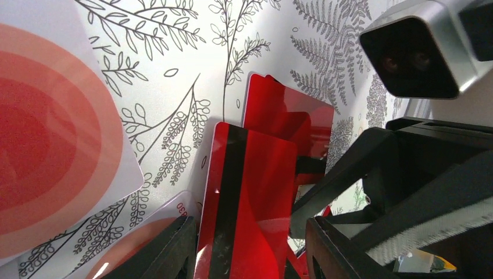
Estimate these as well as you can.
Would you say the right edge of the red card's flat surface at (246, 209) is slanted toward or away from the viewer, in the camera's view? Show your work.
Normal (right, down, forward): x=0.67, y=0.08, z=-0.73
Result: Away

